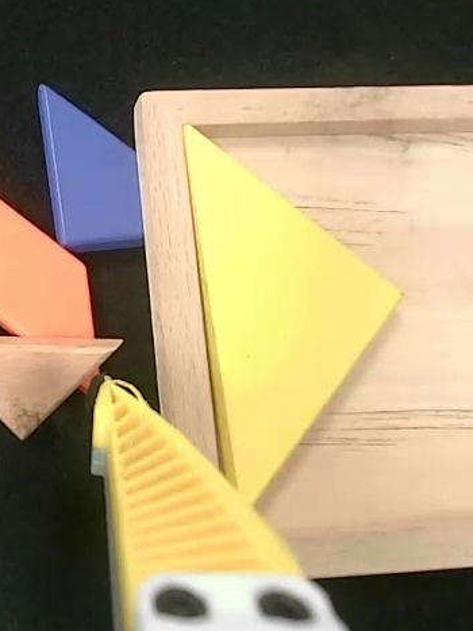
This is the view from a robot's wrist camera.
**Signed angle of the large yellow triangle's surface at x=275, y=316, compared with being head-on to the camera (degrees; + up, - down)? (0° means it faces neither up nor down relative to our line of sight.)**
13

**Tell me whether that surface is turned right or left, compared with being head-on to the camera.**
right

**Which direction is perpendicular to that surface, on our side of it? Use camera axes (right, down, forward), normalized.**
(0.27, -0.22, -0.94)

